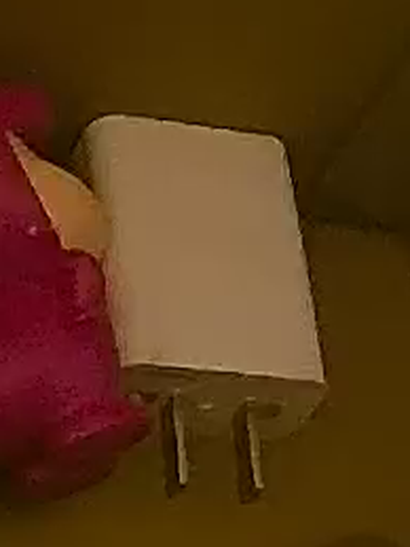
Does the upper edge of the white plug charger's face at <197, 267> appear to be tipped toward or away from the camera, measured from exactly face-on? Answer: away from the camera
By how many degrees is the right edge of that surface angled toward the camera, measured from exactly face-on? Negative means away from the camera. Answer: -20
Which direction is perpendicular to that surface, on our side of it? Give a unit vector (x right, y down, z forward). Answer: x=0.31, y=-0.45, z=-0.83
